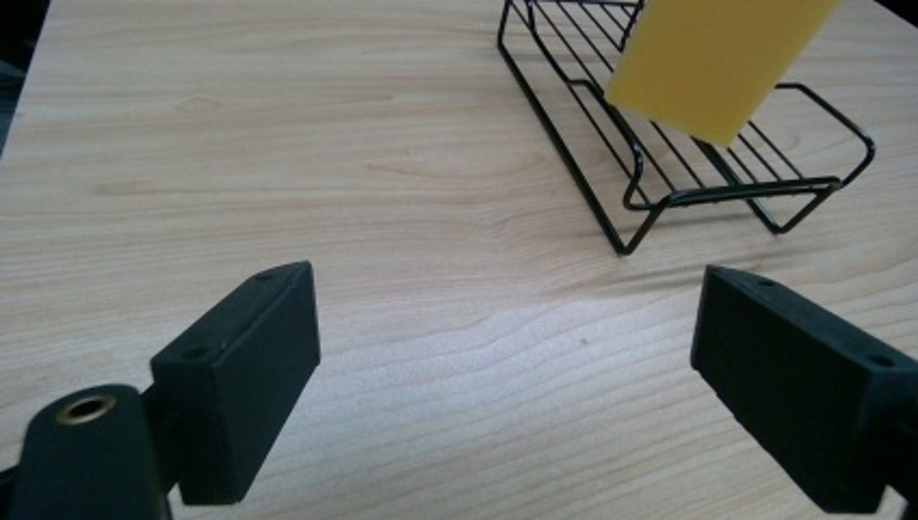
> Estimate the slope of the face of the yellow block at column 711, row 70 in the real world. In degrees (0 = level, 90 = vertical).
89 degrees
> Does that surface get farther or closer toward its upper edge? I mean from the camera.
Closer
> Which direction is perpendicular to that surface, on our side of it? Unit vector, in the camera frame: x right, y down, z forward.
[-0.35, 0.70, -0.62]
